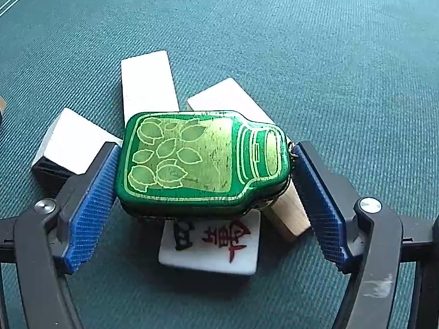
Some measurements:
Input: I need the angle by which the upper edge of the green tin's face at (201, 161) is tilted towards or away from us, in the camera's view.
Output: 24° away from us
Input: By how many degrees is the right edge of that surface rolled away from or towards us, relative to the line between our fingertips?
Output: 5° towards us
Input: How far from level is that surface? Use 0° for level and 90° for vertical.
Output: 3°
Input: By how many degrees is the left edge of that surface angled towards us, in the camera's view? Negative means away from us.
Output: -7
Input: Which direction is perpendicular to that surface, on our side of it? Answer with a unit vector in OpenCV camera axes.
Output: x=-0.05, y=-0.40, z=-0.92
